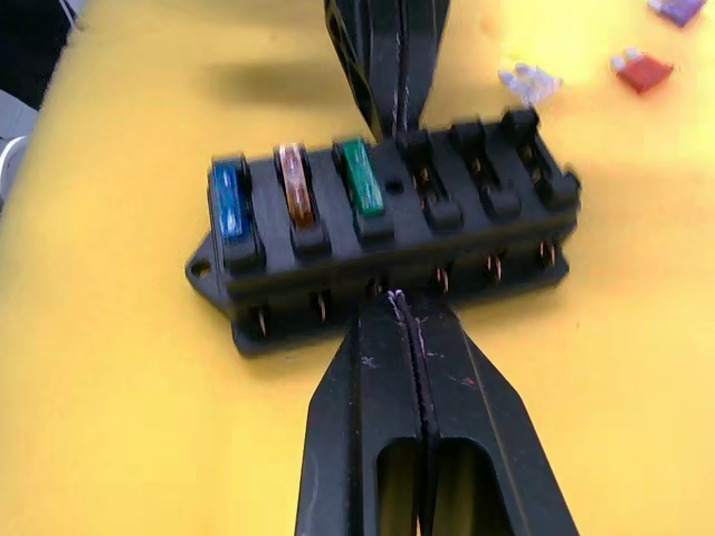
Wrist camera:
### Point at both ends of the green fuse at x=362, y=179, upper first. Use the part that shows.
x=352, y=141 and x=372, y=217

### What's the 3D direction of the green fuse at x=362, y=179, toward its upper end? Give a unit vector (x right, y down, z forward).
(-0.20, -0.87, 0.46)

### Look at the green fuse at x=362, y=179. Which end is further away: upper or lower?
Upper.

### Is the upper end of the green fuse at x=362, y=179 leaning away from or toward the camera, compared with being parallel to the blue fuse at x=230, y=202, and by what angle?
0 degrees.

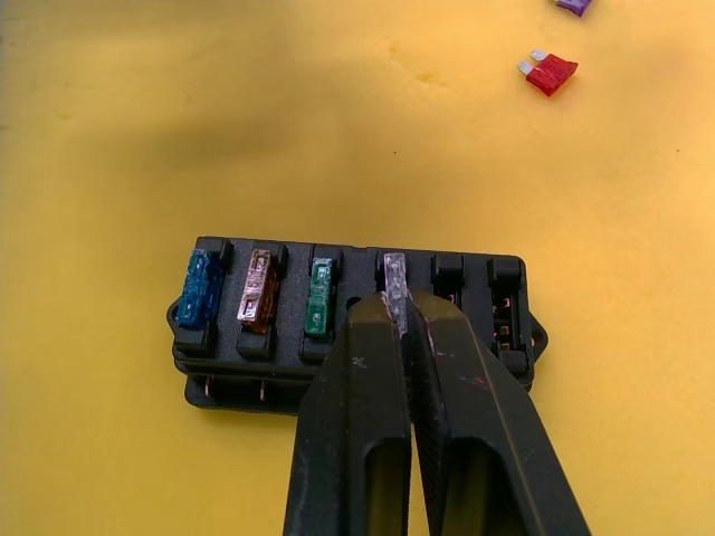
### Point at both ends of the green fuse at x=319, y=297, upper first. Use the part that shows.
x=323, y=258 and x=315, y=337

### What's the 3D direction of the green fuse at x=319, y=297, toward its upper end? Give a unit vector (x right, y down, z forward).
(0.06, -0.91, 0.40)

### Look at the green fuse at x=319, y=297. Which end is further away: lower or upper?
Upper.

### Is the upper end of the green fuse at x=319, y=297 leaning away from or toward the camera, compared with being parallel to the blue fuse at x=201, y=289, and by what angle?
Toward by 4 degrees.

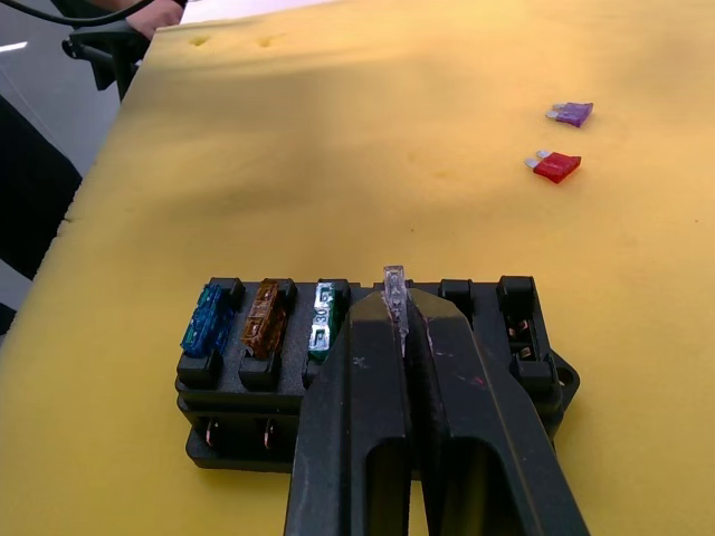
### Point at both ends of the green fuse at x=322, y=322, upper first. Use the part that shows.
x=328, y=282 and x=317, y=363

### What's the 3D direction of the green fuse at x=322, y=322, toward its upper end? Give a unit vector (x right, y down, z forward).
(0.06, -0.72, 0.69)

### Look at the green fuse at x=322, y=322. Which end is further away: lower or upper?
Upper.

